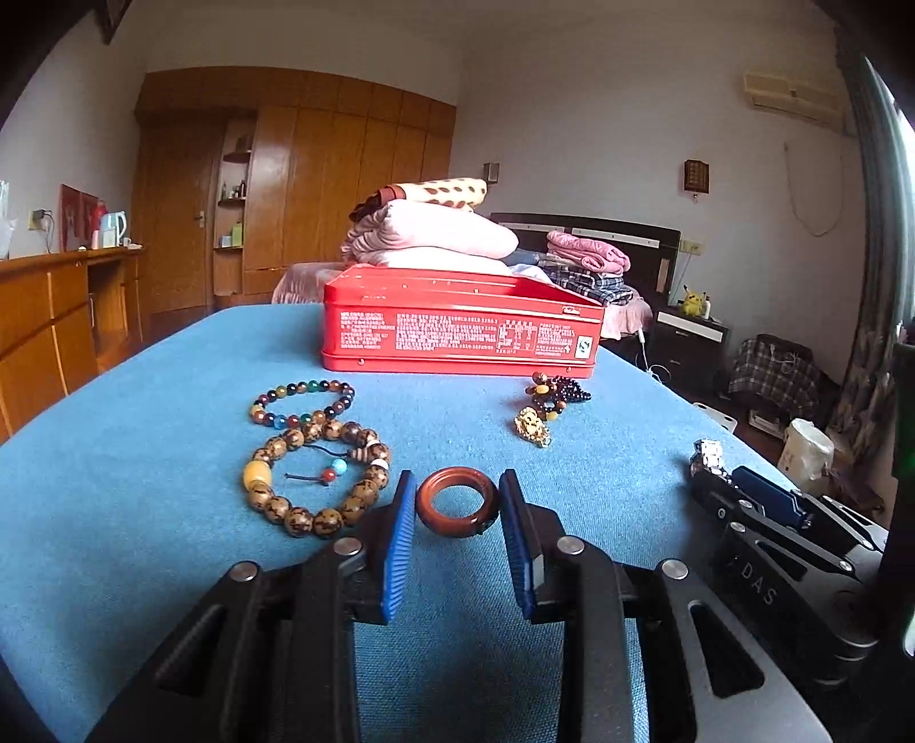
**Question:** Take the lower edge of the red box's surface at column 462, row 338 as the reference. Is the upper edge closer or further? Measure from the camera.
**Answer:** closer

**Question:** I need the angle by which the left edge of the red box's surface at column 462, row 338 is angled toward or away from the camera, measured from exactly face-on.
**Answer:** 11 deg toward

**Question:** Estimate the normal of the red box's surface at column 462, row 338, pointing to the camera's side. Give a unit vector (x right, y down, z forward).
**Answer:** [0.18, 0.34, -0.92]

